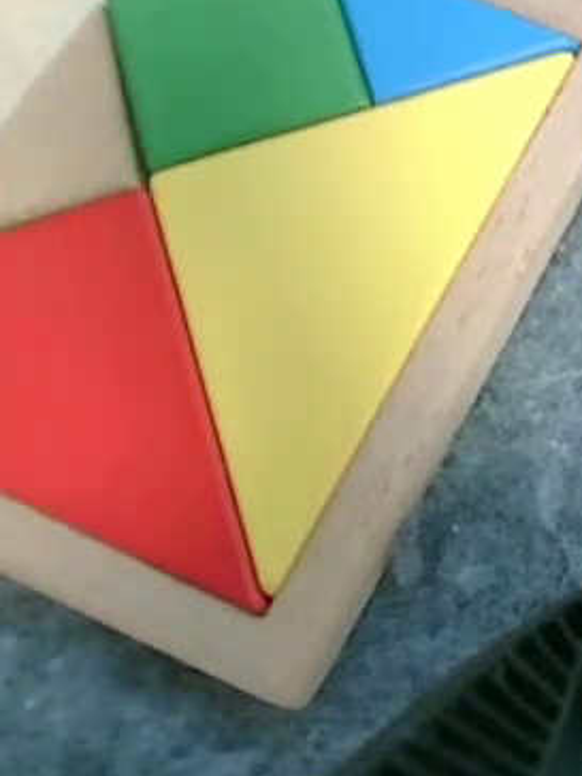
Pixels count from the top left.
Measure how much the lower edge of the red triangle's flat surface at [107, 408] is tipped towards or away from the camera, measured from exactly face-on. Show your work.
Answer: Normal (right, down, forward): (-0.35, -0.27, -0.90)
Result: 16° towards
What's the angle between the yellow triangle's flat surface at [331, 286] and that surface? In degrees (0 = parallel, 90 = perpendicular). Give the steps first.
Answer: Normal (right, down, forward): (-0.32, -0.26, -0.91)
Other normal: (-0.35, -0.27, -0.90)
Result: 2°
